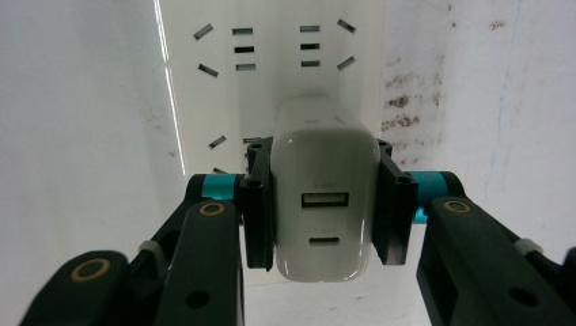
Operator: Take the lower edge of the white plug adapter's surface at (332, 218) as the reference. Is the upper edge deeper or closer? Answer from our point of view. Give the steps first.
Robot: Normal (right, down, forward): (0.01, 0.34, -0.94)
Result: Closer
